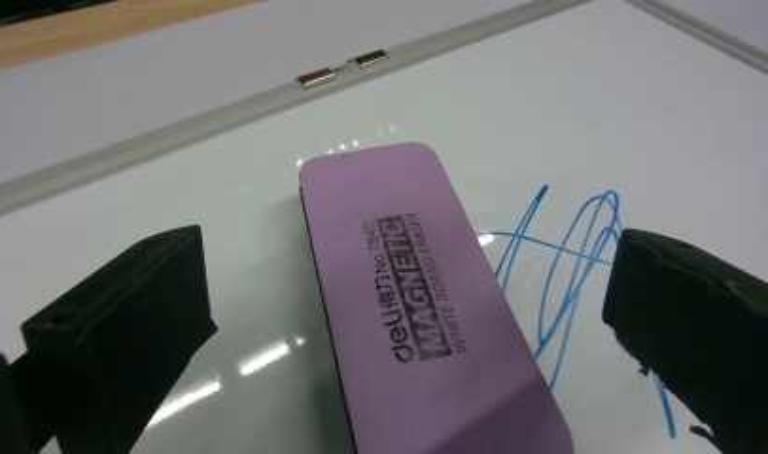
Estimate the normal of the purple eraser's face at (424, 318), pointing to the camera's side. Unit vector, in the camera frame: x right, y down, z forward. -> (0.06, -0.59, -0.81)
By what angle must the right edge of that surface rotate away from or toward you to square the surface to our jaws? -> Turn it 1 degree toward me
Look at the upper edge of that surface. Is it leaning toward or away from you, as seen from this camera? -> Away
